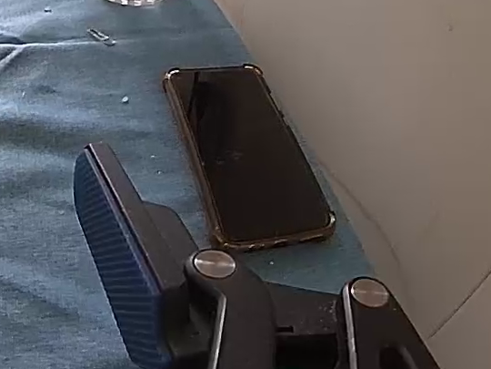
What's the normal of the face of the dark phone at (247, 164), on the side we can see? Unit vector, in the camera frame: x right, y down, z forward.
x=0.22, y=-0.67, z=-0.71

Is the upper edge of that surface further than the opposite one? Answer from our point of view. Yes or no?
yes

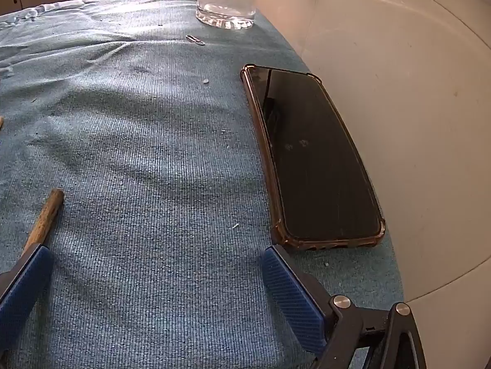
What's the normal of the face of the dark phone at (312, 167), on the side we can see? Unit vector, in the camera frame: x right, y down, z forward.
x=0.22, y=-0.55, z=-0.81

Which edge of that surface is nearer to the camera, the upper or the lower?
lower

